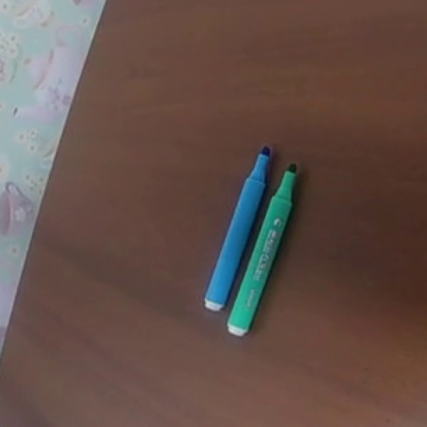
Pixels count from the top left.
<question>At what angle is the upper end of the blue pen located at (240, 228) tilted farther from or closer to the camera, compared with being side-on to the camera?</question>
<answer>1° farther</answer>
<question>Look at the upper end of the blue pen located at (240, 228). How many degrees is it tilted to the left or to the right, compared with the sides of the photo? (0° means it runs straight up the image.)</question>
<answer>19° right</answer>
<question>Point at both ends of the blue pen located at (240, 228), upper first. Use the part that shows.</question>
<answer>(267, 147) and (211, 310)</answer>
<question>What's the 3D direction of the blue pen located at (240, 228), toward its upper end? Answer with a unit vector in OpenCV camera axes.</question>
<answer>(0.33, -0.94, 0.03)</answer>
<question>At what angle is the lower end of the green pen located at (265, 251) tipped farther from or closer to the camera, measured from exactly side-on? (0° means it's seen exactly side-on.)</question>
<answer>2° farther</answer>
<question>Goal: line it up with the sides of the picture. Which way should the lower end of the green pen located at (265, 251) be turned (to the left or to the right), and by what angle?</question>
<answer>turn it 19° right</answer>
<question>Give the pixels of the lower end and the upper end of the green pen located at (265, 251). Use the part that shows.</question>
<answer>(235, 336) and (293, 165)</answer>
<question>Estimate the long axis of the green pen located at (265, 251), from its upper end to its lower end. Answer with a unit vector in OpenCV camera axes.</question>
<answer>(-0.32, 0.95, 0.00)</answer>
